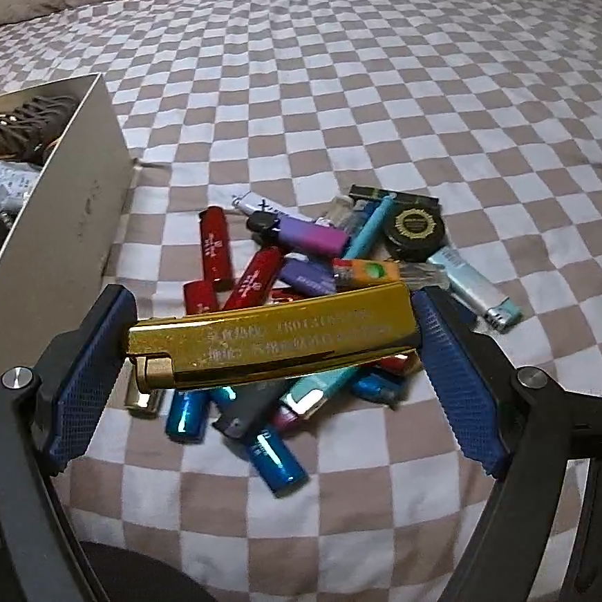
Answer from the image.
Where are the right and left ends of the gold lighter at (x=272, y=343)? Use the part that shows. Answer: (x=414, y=307) and (x=127, y=366)
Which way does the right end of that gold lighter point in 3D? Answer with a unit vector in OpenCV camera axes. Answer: [0.96, -0.21, 0.16]
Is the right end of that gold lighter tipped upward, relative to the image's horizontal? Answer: yes
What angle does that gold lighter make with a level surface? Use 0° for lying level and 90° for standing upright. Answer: 6°
